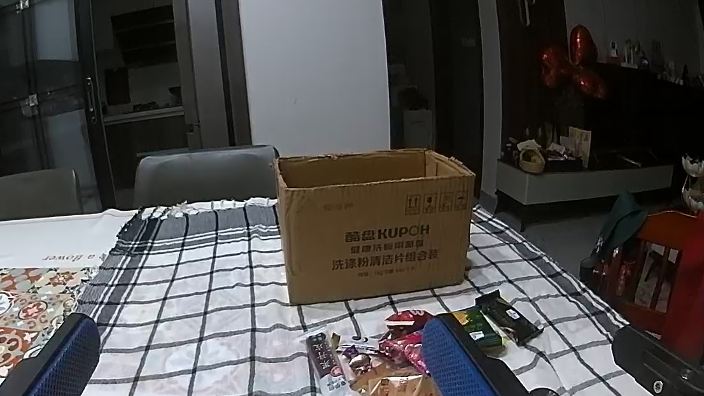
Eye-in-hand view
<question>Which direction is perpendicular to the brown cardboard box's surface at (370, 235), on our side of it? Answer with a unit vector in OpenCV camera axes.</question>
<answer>[0.22, 0.34, -0.91]</answer>
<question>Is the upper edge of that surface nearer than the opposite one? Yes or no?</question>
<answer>Yes.</answer>
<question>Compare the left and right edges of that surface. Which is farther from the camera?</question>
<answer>Right.</answer>
